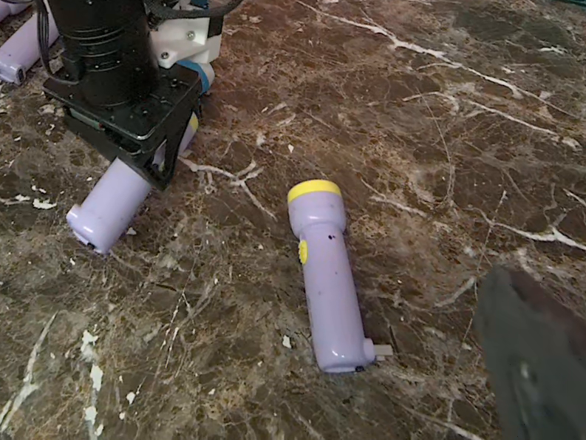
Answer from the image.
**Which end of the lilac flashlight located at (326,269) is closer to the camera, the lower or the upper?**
the lower end

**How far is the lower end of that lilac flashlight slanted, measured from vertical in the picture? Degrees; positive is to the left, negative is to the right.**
-9

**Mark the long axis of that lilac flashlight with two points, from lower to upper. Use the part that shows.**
(343,372) and (311,180)

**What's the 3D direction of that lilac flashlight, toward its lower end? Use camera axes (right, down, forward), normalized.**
(0.12, 0.92, -0.38)

